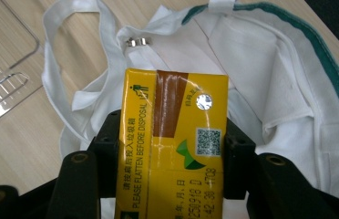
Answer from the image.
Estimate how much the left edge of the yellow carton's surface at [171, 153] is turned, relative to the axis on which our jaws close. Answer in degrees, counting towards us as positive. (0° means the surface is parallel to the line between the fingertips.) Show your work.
Normal (right, down, forward): x=0.11, y=-0.07, z=-0.99
Line between the fingertips: x=0.99, y=0.01, z=0.13
Result: -1
